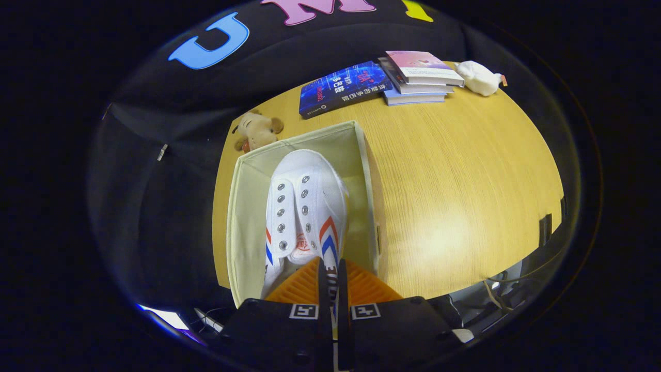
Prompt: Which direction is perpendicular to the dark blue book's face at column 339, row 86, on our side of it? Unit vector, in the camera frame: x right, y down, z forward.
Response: x=-0.49, y=-0.27, z=-0.83

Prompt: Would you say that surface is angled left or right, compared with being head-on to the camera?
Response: left

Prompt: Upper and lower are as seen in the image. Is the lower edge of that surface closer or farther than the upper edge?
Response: closer

